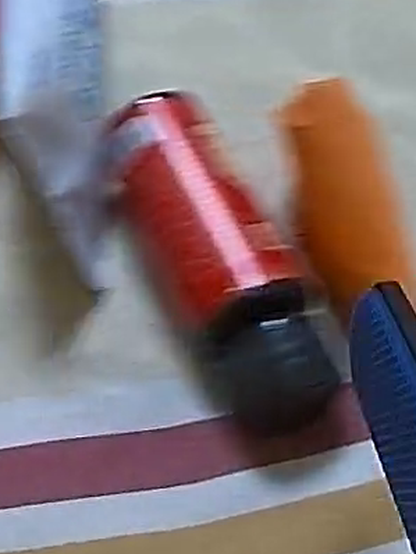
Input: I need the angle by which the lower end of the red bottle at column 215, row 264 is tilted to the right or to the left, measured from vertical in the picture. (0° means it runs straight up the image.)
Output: Right by 28 degrees
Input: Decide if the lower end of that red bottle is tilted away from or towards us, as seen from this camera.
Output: Towards
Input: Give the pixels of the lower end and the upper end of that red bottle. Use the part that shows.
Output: column 299, row 425 and column 131, row 102
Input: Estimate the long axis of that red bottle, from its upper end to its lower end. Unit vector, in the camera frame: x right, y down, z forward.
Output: x=0.41, y=0.81, z=-0.41
